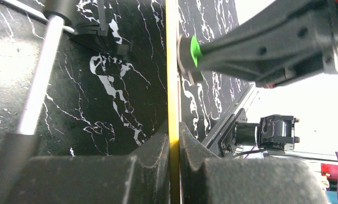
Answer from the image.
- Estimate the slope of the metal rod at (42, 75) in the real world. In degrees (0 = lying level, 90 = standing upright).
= 1°.
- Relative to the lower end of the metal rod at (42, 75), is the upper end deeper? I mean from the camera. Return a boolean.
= True
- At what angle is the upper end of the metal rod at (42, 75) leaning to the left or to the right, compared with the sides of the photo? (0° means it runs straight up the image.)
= 16° right.
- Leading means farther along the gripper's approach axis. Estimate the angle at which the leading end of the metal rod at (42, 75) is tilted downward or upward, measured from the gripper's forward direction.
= 27° up.
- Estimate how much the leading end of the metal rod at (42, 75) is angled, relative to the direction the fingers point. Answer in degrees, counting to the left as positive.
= -6
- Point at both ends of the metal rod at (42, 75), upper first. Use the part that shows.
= (58, 16) and (25, 134)
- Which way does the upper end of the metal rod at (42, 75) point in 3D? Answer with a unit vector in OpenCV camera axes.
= [0.11, -0.97, 0.22]
